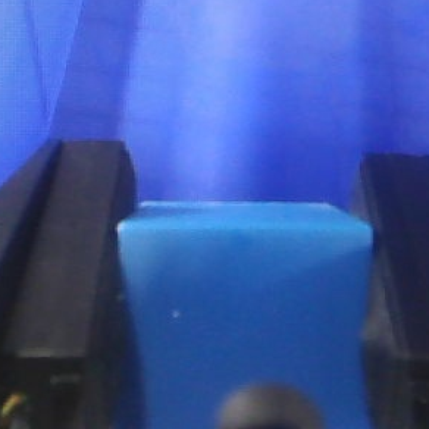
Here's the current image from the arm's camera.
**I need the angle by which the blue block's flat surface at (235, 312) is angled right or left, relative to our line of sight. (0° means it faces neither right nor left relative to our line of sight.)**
right by 2°

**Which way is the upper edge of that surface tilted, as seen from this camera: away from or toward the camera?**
toward

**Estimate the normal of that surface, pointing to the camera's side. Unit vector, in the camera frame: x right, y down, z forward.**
x=0.00, y=0.31, z=-0.95

